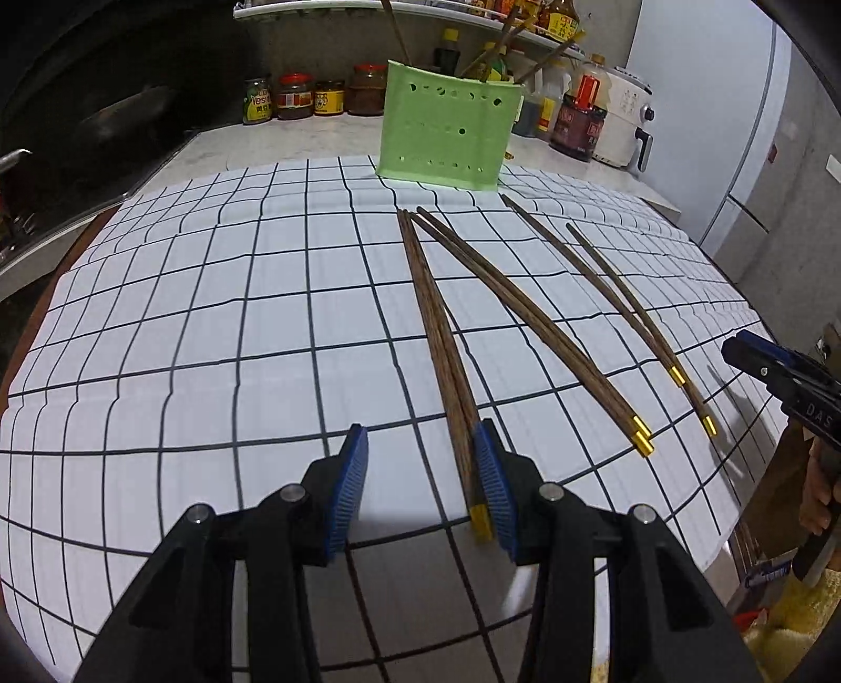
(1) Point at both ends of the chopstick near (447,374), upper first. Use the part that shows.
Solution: (405,208) and (486,541)
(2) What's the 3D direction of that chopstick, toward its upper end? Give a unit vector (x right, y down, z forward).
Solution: x=-0.15, y=-0.75, z=0.65
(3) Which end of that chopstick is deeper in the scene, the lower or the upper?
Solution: The upper end.
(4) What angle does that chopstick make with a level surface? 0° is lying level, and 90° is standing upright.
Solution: 1°.
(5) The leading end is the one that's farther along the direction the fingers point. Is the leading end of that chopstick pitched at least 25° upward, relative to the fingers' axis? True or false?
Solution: True.
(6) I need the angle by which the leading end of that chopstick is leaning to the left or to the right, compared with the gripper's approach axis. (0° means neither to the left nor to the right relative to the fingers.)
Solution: To the left by 10°.
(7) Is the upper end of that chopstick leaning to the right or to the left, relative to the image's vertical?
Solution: To the left.
